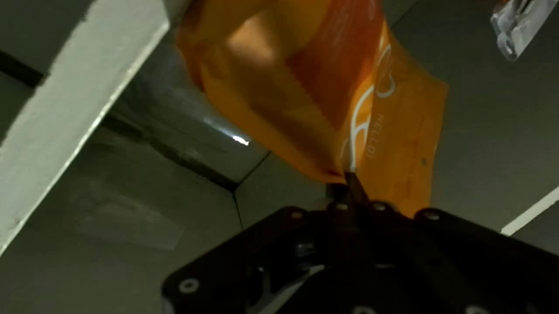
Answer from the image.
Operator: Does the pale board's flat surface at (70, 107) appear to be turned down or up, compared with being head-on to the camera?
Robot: Down.
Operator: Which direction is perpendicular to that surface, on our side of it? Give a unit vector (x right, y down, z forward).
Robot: (0.33, 0.61, -0.72)
